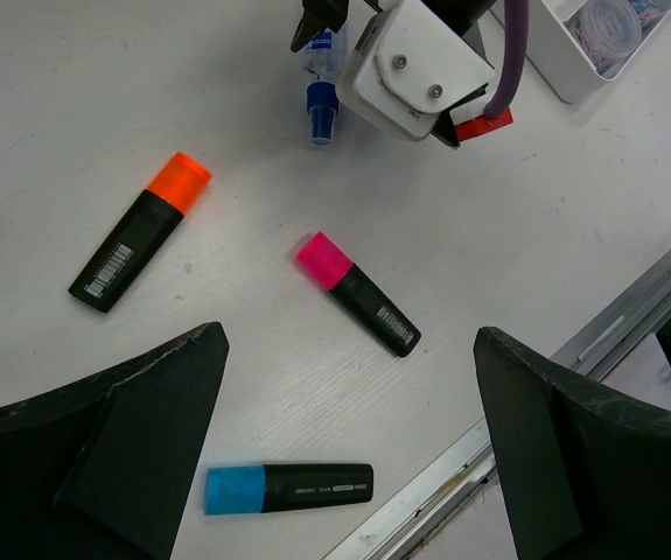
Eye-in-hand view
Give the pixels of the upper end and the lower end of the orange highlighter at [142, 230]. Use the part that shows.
[197, 162] and [84, 303]
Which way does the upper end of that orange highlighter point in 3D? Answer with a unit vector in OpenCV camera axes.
(0.51, -0.82, 0.28)
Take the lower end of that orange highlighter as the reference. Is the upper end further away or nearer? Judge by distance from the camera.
further away
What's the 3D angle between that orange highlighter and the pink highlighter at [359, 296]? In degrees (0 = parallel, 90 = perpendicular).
80 deg
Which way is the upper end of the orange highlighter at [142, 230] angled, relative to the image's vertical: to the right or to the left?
to the right
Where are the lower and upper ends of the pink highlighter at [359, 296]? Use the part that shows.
[412, 350] and [307, 243]
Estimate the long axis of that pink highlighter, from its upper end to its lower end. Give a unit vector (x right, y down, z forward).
(0.69, 0.70, 0.17)
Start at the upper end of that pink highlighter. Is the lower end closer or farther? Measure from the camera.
farther
